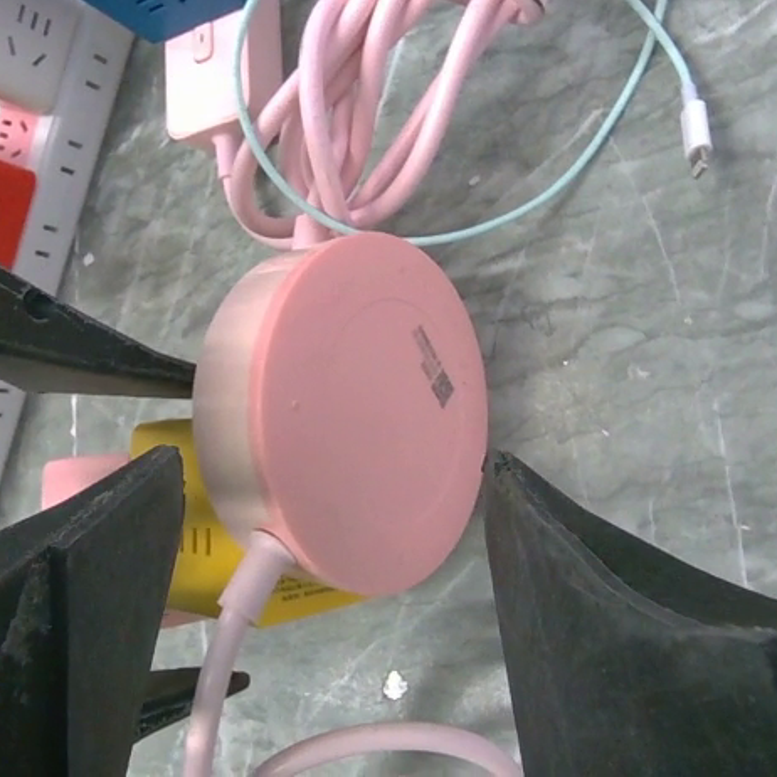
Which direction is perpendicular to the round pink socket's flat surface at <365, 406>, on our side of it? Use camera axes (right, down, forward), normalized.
(0.71, -0.03, -0.71)

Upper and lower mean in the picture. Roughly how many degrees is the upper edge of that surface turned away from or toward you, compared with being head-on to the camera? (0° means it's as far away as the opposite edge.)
1° away

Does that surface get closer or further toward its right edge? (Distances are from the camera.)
Further

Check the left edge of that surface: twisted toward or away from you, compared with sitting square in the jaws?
Toward

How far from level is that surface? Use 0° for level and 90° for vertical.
73°

